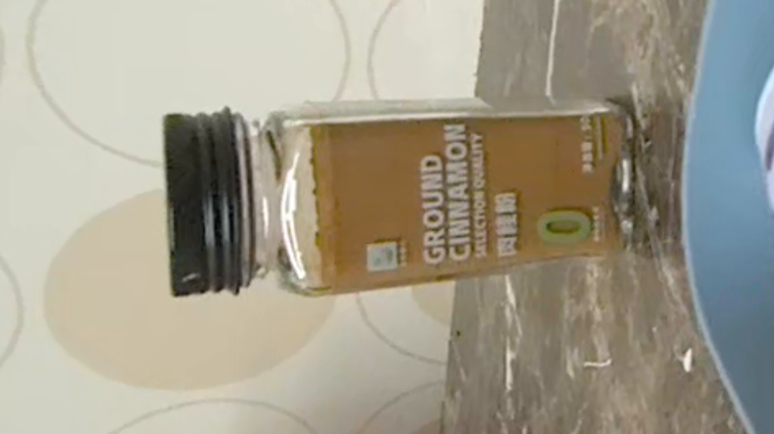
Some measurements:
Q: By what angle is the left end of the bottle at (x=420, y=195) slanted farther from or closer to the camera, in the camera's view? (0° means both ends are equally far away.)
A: 7 degrees closer to the camera
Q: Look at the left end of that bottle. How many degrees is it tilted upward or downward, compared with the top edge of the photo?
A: 3 degrees downward
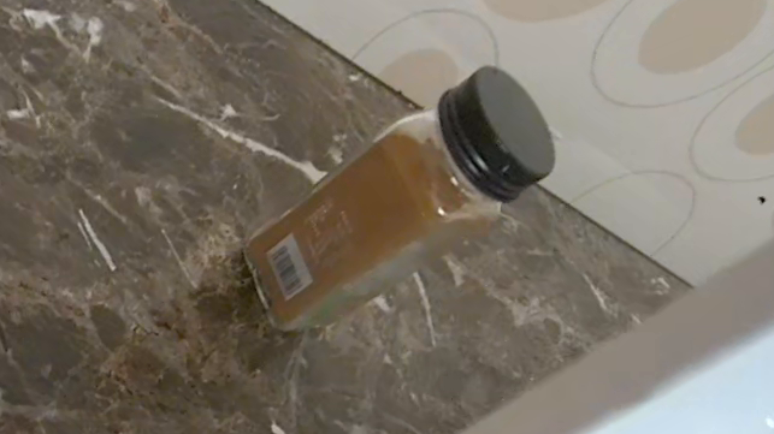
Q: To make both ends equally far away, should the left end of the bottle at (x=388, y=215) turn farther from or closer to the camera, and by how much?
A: turn it 24 degrees closer to the camera
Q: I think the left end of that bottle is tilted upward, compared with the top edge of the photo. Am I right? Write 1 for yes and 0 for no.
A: 0
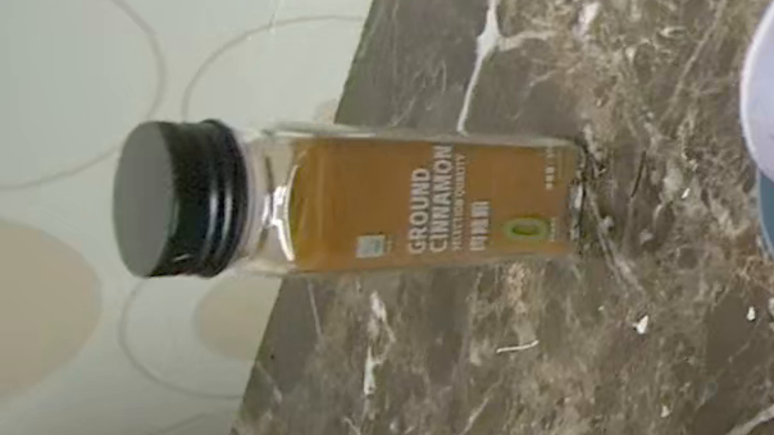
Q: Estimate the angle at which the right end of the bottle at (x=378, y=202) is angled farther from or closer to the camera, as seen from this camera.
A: 19 degrees farther from the camera
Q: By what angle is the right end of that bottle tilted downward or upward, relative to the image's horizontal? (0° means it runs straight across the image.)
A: 1 degree downward
